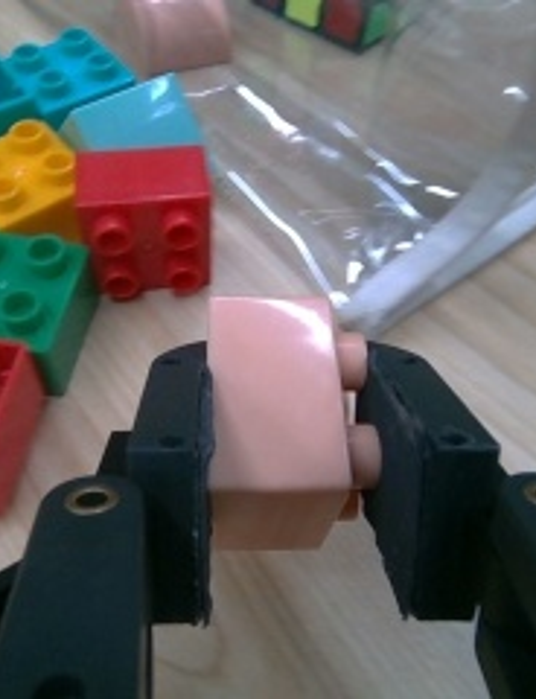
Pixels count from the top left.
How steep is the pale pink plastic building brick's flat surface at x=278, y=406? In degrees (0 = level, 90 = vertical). 3 deg
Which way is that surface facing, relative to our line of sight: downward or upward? upward
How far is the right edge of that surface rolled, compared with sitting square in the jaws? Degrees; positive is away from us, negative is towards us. -1
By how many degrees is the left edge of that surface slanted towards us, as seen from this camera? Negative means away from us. 3
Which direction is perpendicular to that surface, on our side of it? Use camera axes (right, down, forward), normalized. (0.04, -0.52, -0.85)
